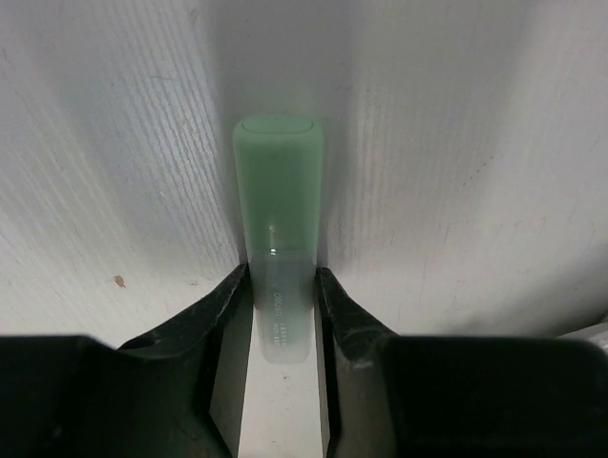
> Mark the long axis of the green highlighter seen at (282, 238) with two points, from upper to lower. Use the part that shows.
(277, 115) and (288, 362)
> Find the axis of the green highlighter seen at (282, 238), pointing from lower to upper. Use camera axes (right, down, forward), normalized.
(0.00, -0.78, -0.62)
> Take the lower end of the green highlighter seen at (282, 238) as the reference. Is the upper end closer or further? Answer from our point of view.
closer
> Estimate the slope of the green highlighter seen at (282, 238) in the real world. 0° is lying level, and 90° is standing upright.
2 deg
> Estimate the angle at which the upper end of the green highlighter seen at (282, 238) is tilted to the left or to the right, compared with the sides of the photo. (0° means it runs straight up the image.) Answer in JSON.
{"direction": "left", "degrees": 3}
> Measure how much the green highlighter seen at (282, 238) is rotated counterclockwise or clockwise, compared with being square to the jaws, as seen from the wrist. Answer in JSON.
{"direction": "none", "degrees": 0}
